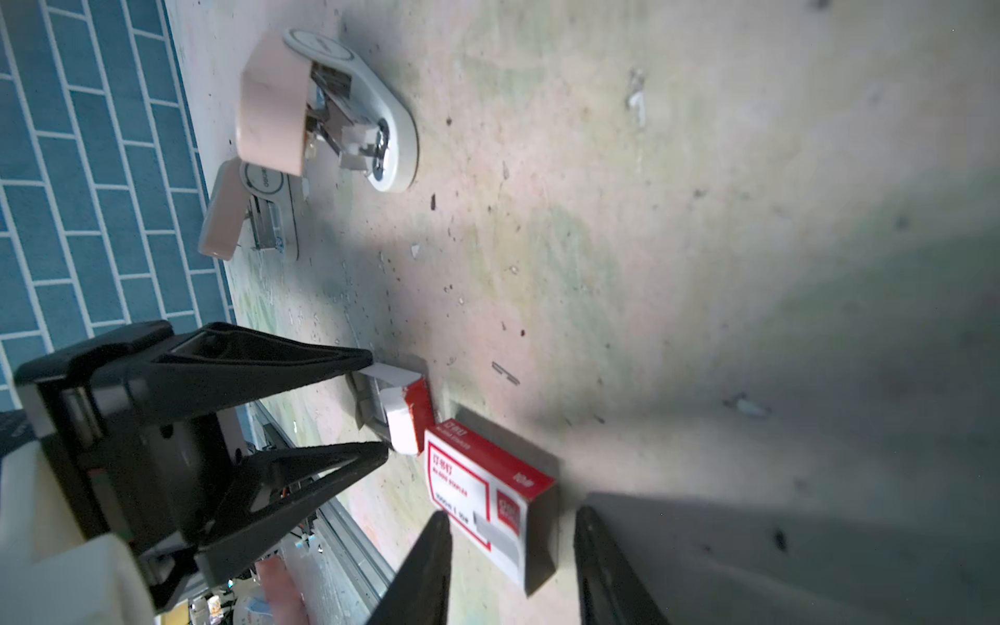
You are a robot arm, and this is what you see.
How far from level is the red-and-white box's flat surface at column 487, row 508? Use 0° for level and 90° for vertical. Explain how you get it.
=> Normal (right, down, forward): (-0.73, 0.13, -0.67)
Up: (-0.73, 0.17, -0.66)
Result: 2°
